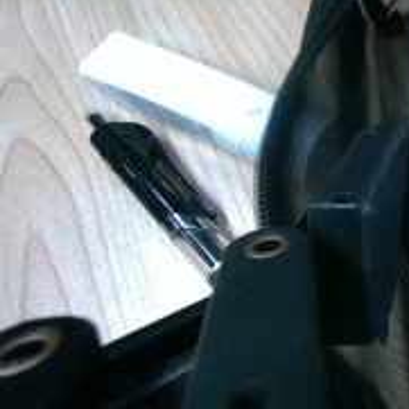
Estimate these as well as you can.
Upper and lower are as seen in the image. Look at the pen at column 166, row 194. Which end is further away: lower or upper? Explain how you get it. Ends: upper column 99, row 110; lower column 227, row 271
Axis, lower to upper (right, down, forward): x=-0.52, y=-0.70, z=0.48
Result: the upper end
